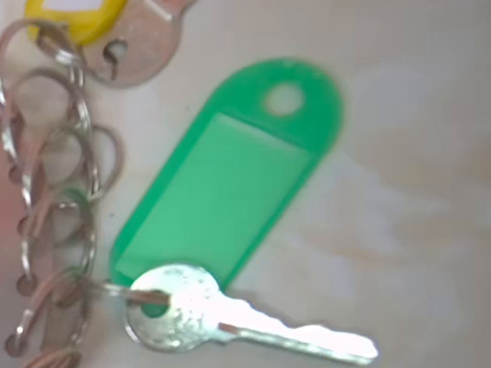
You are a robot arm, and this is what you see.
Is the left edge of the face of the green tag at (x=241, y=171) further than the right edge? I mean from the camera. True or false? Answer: False
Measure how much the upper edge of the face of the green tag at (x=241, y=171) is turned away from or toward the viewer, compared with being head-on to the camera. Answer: 23° away
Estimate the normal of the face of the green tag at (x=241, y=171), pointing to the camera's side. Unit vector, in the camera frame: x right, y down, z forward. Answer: x=0.23, y=-0.37, z=-0.90
